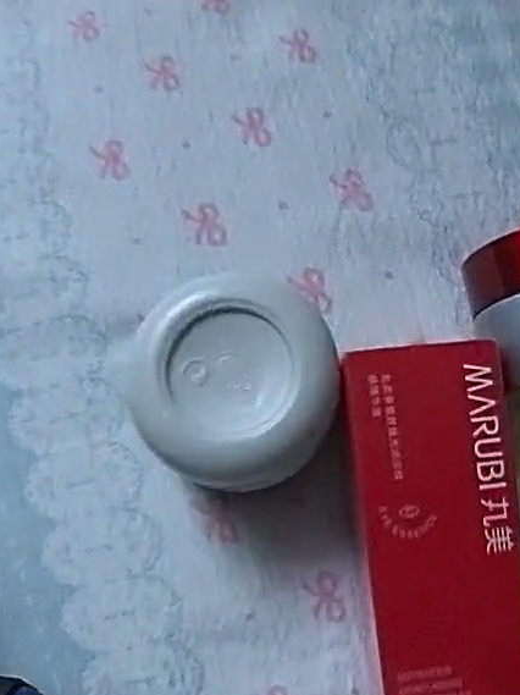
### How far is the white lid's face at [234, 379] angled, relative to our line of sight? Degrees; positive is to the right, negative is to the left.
-6

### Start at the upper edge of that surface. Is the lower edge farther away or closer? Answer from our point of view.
Closer.

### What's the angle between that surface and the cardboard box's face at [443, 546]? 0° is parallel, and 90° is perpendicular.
2°.

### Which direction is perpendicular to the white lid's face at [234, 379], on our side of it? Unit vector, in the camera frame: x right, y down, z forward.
x=-0.06, y=-0.24, z=-0.97

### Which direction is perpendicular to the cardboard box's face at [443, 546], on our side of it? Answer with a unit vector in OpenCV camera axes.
x=-0.05, y=-0.21, z=-0.98

